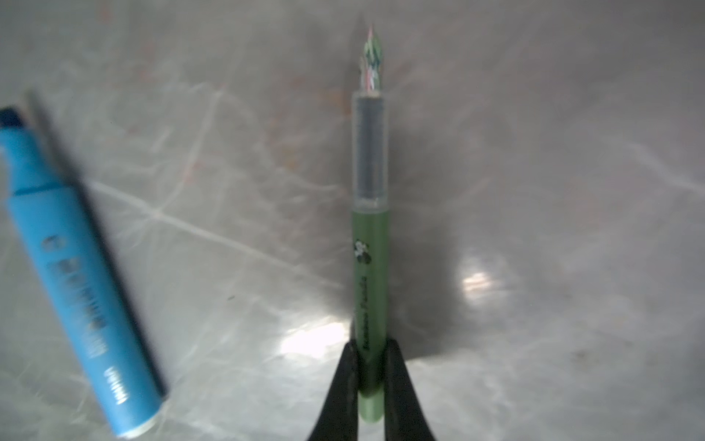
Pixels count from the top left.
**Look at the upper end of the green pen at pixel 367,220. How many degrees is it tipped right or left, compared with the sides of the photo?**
2° left

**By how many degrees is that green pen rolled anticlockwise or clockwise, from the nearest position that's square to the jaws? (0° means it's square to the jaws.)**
2° anticlockwise

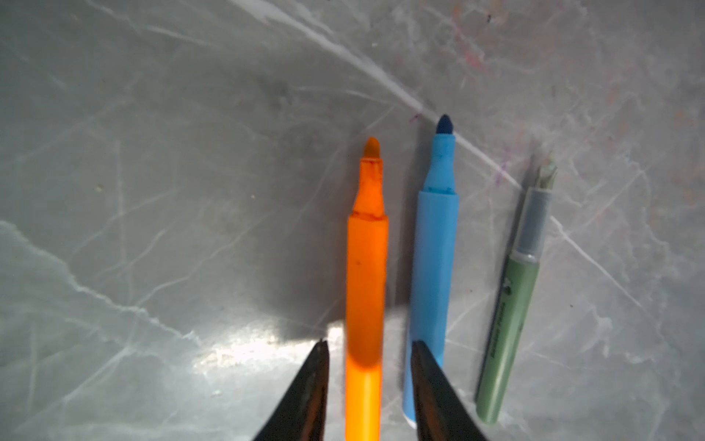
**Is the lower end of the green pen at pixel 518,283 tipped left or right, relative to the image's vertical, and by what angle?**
14° left

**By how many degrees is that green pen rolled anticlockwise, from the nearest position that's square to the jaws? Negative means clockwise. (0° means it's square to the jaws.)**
-12

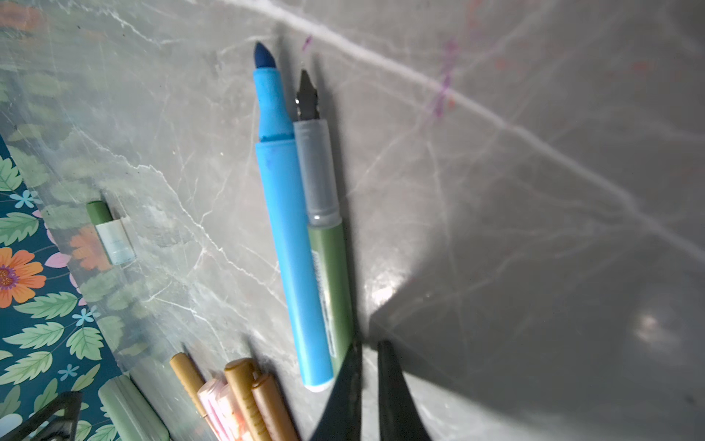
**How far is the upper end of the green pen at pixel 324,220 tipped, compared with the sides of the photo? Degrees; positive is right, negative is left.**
-8

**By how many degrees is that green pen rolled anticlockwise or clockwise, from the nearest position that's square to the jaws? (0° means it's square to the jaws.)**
6° anticlockwise

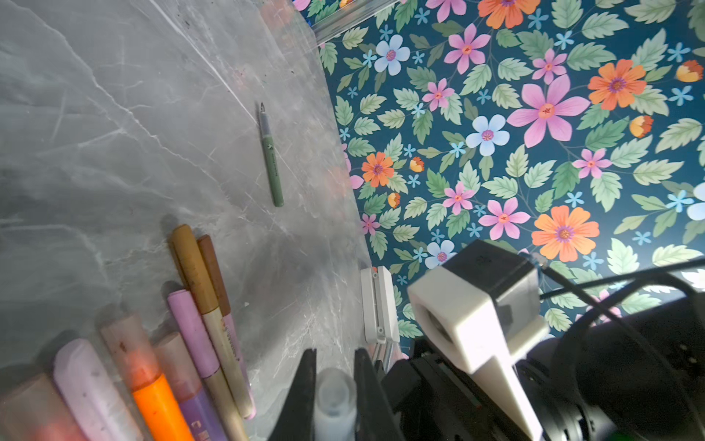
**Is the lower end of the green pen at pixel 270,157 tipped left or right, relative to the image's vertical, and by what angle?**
11° right

